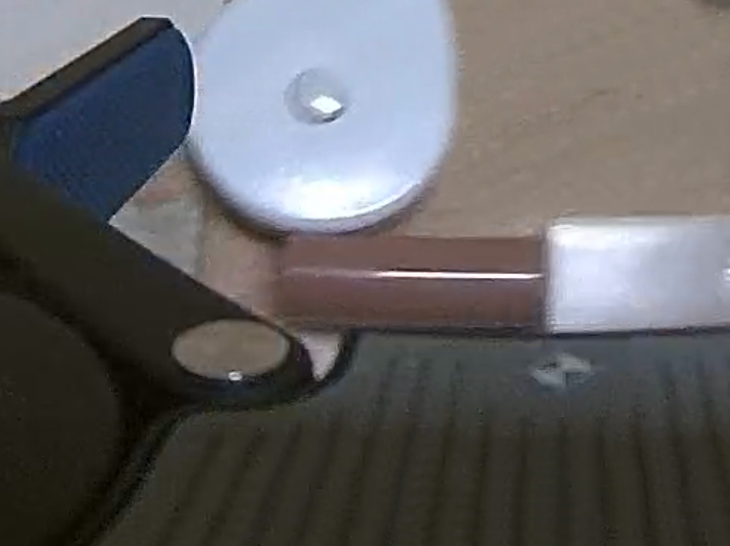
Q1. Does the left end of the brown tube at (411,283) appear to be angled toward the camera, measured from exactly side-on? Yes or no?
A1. No.

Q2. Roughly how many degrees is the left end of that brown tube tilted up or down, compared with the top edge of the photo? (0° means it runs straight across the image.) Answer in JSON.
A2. {"direction": "none", "degrees": 0}

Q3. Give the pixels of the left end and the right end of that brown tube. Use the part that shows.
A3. (275,279) and (546,281)

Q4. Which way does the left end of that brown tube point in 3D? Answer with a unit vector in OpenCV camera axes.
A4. (-0.98, 0.00, 0.20)

